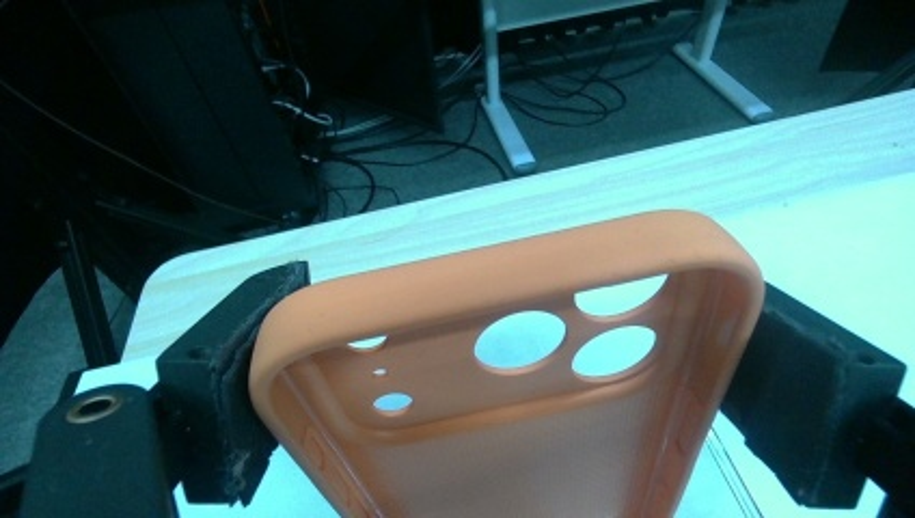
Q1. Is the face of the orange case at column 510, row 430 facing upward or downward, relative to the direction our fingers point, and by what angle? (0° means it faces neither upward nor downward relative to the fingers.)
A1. Downward by 17 degrees.

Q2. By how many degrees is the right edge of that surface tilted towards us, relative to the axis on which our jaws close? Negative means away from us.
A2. -6

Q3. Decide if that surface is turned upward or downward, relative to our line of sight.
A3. Downward.

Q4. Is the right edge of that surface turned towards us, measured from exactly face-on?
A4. No.

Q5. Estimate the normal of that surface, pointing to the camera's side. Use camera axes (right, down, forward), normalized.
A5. [0.11, 0.57, -0.82]

